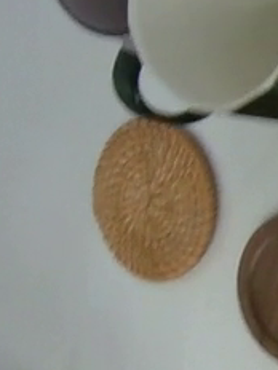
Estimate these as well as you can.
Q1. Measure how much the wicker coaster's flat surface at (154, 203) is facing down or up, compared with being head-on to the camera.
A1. 3° up

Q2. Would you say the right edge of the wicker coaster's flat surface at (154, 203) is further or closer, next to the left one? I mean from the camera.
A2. Closer

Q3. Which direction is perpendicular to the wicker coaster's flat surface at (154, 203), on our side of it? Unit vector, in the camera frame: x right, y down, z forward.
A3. (-0.79, -0.05, -0.61)

